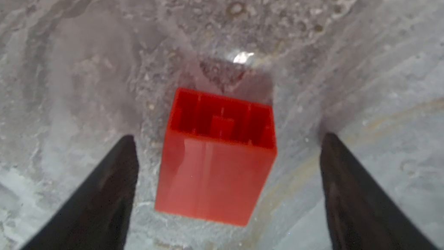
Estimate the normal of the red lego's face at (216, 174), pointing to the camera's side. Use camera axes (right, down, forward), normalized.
[-0.10, 0.74, -0.67]
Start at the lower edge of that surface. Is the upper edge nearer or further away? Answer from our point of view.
nearer
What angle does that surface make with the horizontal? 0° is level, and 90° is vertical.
4°
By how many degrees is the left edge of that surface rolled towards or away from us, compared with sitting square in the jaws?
away from us by 5°
